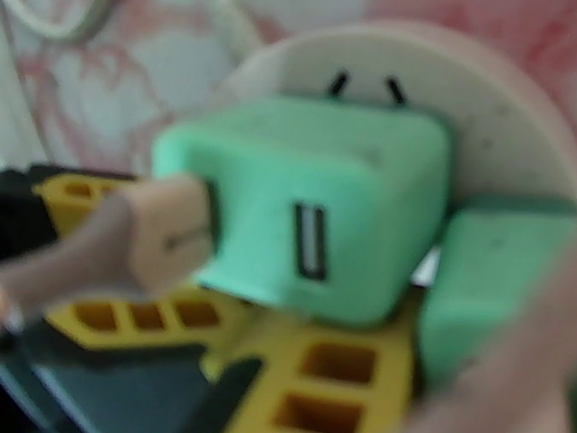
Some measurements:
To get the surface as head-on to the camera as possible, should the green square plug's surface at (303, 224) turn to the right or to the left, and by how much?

Turn it to the right by 27°.

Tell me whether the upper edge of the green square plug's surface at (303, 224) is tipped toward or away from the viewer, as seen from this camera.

Toward the viewer.

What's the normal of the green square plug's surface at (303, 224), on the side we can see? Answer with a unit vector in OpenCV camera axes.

[-0.46, 0.30, -0.83]

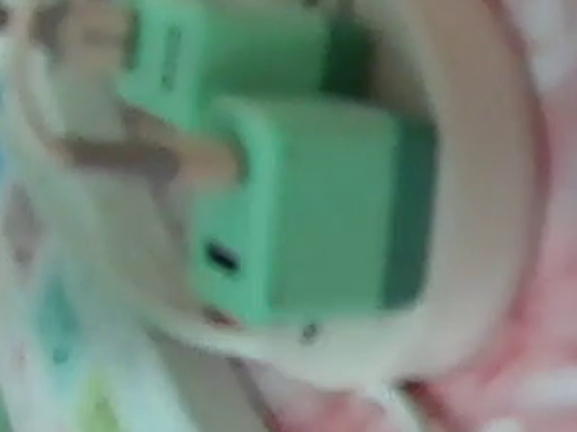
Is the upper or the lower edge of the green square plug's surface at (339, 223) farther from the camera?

The lower edge.

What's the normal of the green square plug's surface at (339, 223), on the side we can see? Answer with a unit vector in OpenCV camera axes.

[0.60, 0.22, -0.77]

